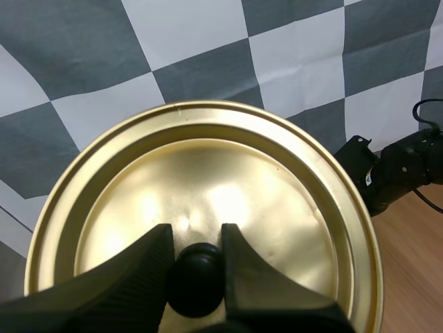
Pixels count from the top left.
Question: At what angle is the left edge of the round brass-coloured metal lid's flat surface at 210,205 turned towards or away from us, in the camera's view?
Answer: 4° away

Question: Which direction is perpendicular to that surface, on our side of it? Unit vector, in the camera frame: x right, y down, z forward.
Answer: x=-0.02, y=-0.21, z=-0.98

